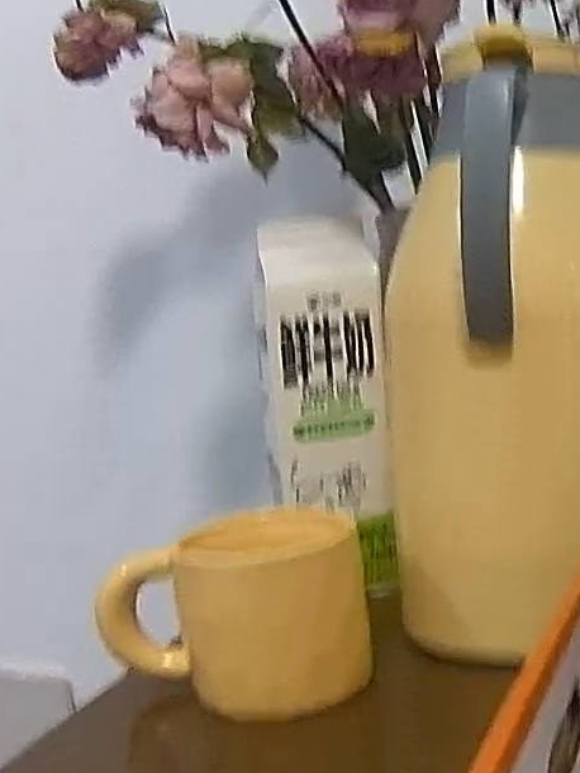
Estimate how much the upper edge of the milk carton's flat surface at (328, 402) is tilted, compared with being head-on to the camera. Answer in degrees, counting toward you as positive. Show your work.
Normal (right, down, forward): x=0.04, y=0.05, z=-1.00
Result: 4

